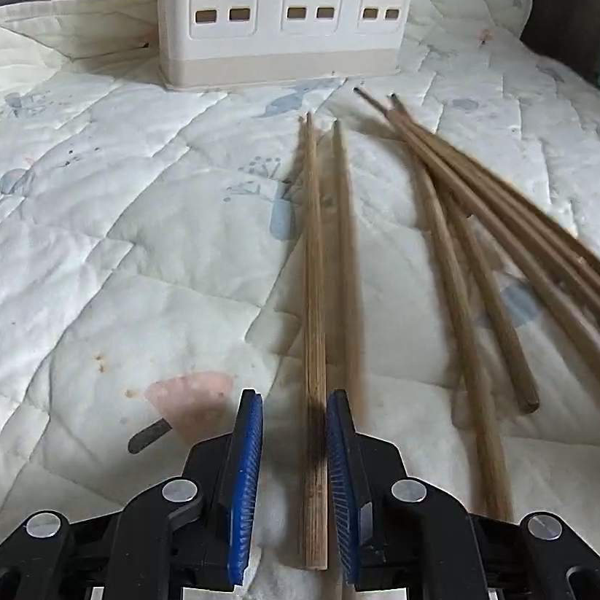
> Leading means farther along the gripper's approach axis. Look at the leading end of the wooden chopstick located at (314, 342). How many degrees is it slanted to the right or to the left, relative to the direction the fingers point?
to the right by 2 deg
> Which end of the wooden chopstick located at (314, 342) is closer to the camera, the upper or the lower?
the lower end
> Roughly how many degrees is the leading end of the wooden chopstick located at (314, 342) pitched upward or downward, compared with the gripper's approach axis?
upward by 35 deg
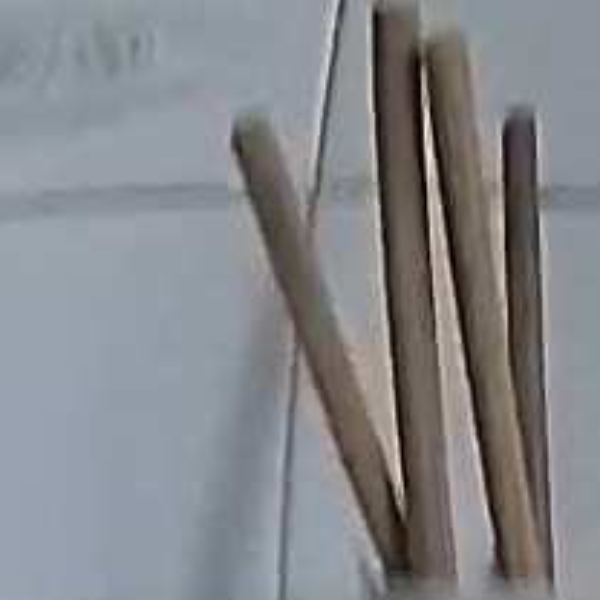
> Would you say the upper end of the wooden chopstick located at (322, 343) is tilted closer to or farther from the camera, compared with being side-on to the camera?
closer to the camera
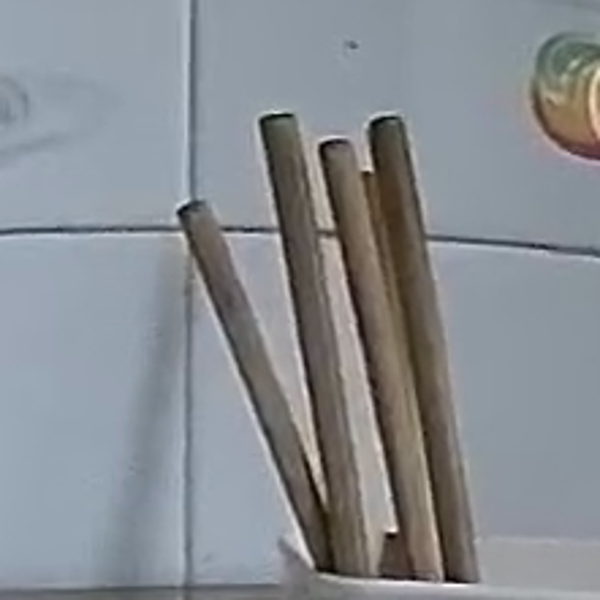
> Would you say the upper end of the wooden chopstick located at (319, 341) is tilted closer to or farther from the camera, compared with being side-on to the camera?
closer to the camera
